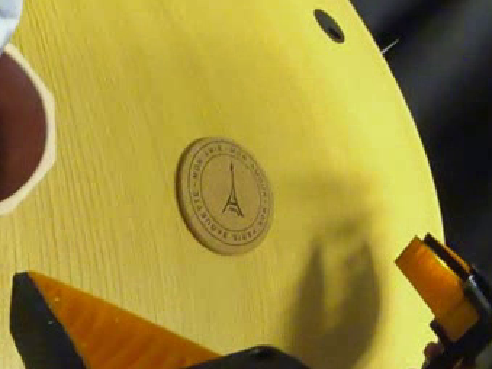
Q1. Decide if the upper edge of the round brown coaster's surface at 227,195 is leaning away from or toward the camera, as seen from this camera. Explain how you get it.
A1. Normal (right, down, forward): x=0.72, y=-0.31, z=-0.62
Result: away

